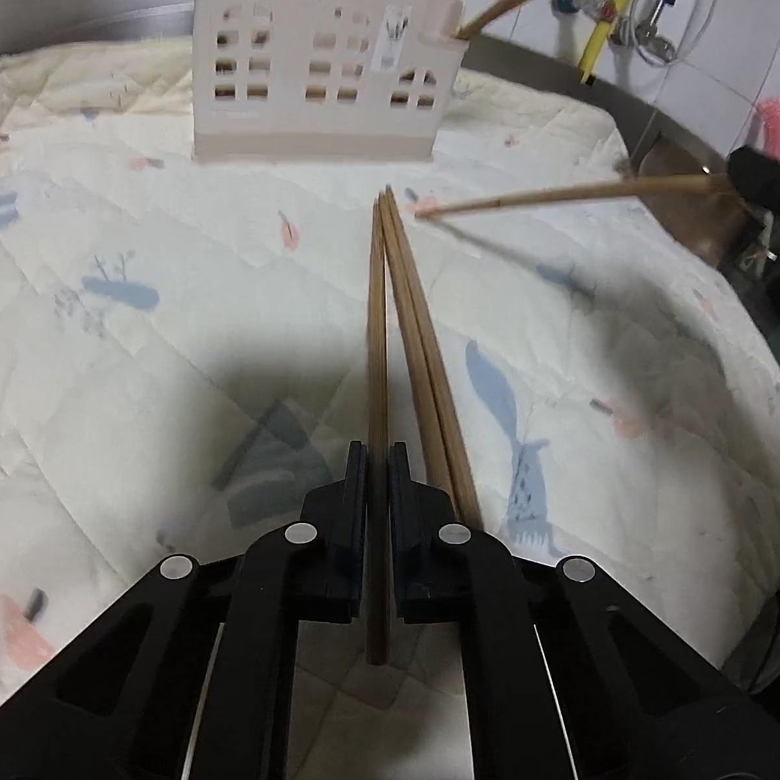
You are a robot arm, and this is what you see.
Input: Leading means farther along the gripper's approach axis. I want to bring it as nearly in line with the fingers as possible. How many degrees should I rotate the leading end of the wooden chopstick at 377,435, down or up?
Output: turn it down by 34 degrees
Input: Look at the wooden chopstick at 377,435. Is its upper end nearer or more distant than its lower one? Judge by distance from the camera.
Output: more distant
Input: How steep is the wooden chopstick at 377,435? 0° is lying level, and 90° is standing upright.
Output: 2 degrees
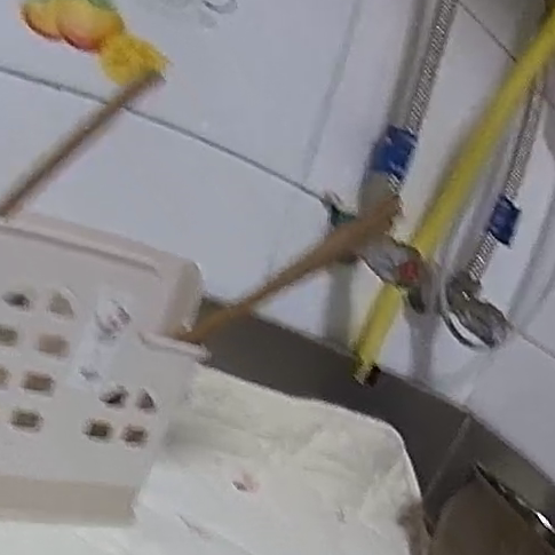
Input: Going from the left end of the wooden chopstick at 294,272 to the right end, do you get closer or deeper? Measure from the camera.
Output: closer
